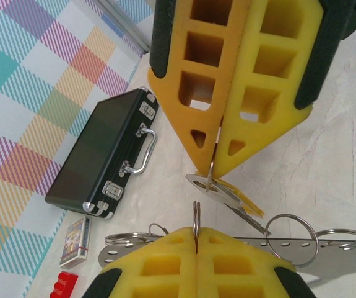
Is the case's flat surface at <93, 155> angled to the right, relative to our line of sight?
no
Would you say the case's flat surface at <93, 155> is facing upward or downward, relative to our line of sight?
upward
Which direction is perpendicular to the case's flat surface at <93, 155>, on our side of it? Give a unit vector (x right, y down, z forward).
(-0.60, -0.50, -0.62)
